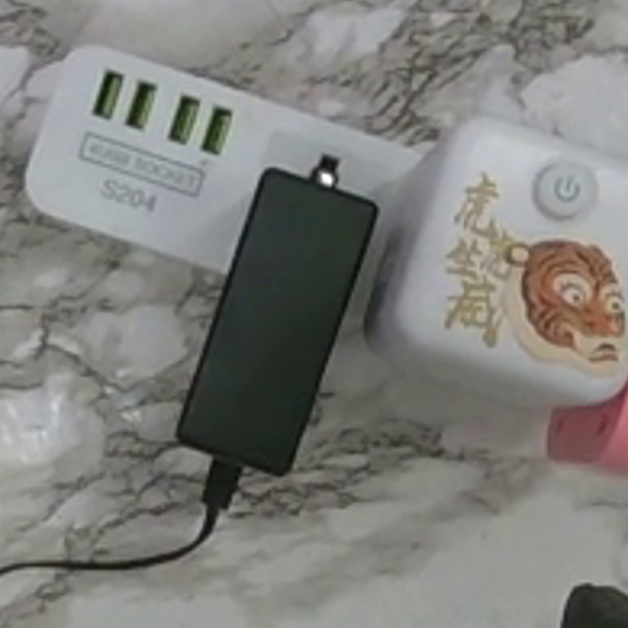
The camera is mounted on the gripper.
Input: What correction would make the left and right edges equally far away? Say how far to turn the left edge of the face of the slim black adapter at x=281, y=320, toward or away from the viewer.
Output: Turn it 1 degree toward the viewer.
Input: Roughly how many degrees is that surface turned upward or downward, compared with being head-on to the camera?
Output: 1 degree up.
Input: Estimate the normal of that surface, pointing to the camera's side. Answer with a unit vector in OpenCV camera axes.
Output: [0.01, -0.03, -1.00]
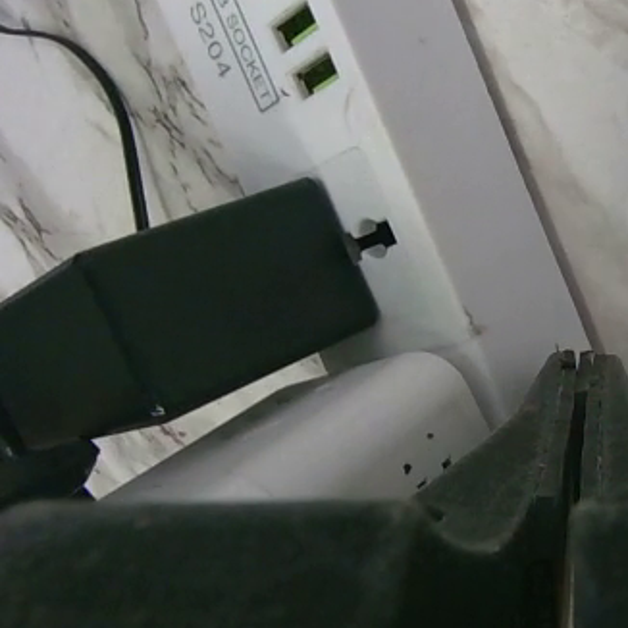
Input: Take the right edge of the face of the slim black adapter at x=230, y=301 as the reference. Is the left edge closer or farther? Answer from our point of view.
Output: Closer.
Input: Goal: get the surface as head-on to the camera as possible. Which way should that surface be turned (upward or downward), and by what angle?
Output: Turn it 11 degrees down.
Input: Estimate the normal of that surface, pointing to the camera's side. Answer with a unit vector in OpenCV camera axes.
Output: [0.45, -0.17, -0.88]
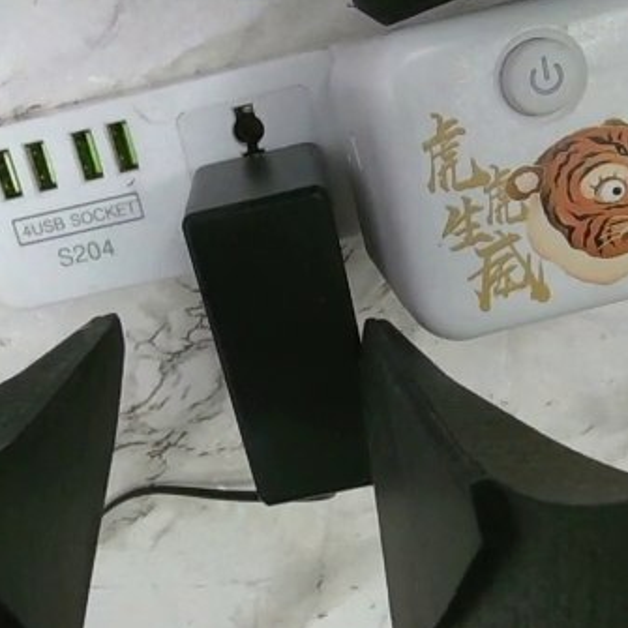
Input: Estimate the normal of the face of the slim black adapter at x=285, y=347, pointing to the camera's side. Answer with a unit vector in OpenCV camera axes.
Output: [0.00, 0.37, -0.93]
